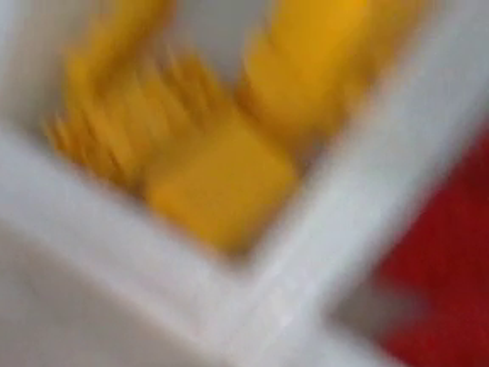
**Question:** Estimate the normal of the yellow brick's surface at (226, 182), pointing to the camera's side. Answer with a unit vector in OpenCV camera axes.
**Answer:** x=0.22, y=-0.49, z=-0.84

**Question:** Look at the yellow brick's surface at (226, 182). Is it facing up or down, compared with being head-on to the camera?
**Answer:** up

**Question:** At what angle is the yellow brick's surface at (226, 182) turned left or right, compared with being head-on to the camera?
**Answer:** right by 13 deg

